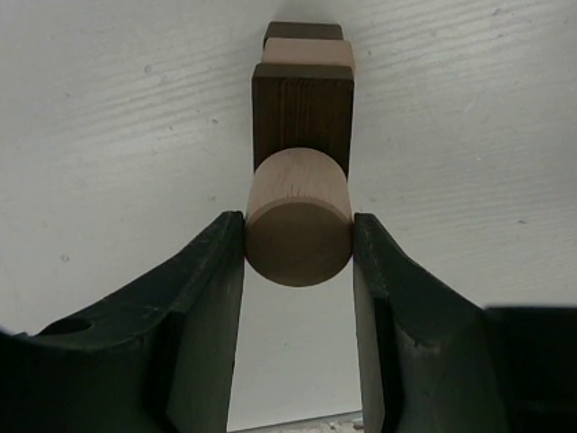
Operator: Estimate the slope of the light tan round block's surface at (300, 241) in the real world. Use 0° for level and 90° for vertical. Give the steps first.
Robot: Normal (right, down, forward): (-0.03, 0.50, -0.87)
Up: (-0.03, 0.53, -0.85)
Result: 2 degrees.
